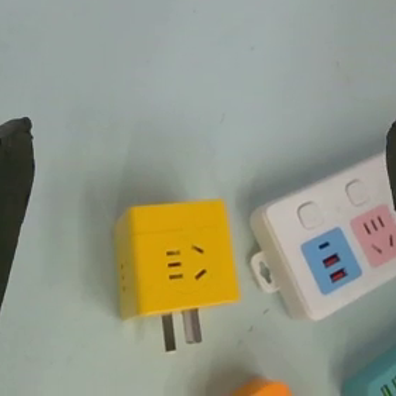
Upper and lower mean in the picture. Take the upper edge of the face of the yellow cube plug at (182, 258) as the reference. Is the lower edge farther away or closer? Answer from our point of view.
Closer
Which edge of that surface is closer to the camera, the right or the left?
Left
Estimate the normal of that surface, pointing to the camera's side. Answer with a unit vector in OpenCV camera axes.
x=0.28, y=-0.22, z=-0.93
